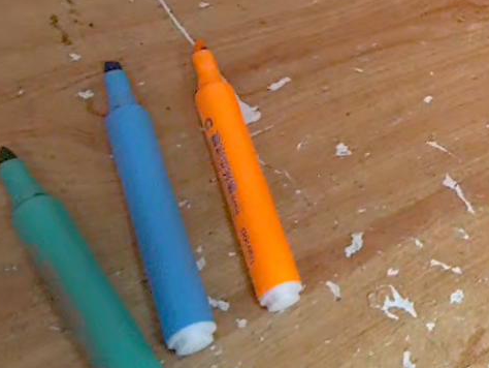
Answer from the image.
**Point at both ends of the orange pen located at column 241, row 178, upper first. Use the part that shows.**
column 197, row 43 and column 284, row 309

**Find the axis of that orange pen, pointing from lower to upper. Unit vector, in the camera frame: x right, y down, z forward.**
(-0.29, -0.85, 0.44)

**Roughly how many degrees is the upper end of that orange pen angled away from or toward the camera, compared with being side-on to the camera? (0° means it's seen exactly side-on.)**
away from the camera by 27 deg

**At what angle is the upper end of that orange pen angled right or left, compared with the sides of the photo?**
left by 18 deg

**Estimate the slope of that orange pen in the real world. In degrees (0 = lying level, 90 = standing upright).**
0 deg

